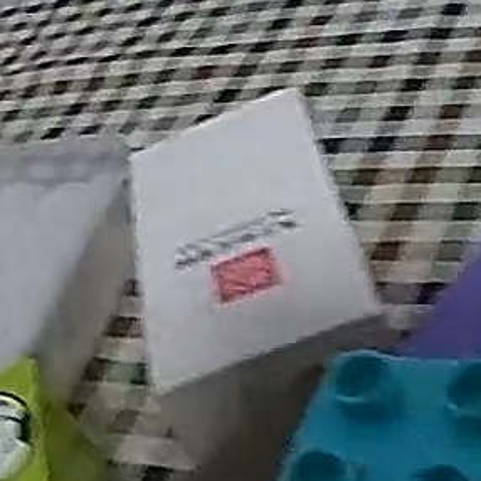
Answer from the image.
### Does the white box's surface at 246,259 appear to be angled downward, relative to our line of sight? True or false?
false

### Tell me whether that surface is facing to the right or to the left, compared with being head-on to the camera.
left

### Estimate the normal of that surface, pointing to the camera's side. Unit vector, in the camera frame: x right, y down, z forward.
[-0.35, -0.72, -0.59]

